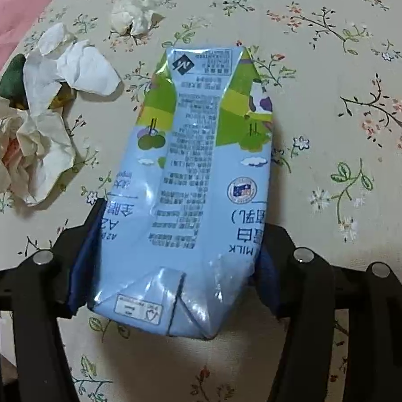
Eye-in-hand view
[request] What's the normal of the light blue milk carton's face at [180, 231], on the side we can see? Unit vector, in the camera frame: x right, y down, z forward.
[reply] [-0.07, -0.41, -0.91]
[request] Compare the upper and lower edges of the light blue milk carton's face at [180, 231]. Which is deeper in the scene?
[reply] upper
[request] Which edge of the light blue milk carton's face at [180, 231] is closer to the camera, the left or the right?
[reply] right
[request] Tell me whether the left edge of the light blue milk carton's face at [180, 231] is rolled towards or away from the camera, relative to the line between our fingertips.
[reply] away
